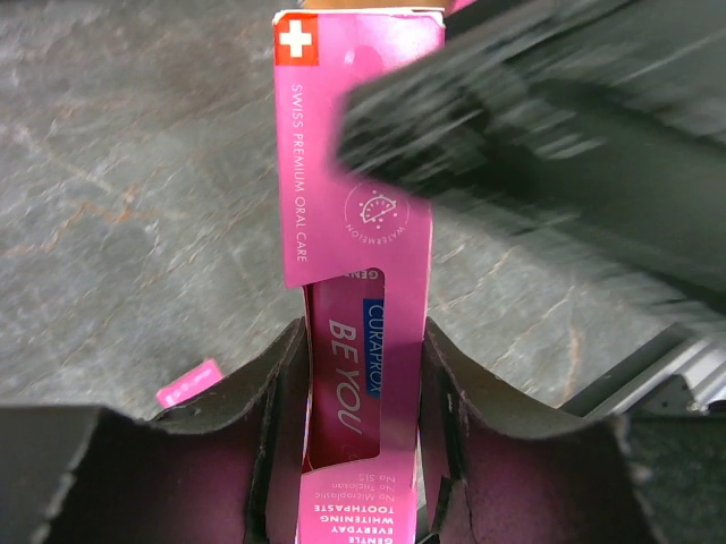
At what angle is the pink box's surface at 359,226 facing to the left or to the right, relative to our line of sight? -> left by 5°
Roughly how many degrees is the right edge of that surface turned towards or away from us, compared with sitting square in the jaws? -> towards by 4°
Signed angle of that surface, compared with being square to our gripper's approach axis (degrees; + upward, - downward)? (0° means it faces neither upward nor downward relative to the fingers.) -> 29
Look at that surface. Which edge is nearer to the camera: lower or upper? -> upper
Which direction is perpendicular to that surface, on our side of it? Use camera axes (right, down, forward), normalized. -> (-0.08, 0.35, -0.93)
